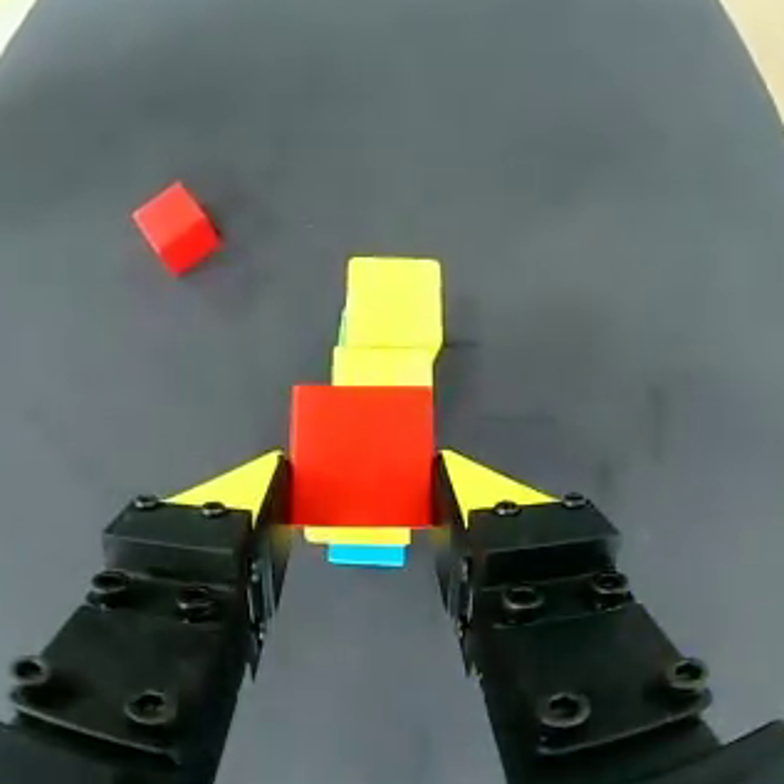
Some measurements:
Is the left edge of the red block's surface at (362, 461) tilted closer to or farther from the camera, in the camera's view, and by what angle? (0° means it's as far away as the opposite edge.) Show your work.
Normal (right, down, forward): [0.13, -0.27, -0.95]
Result: closer to the camera by 5°
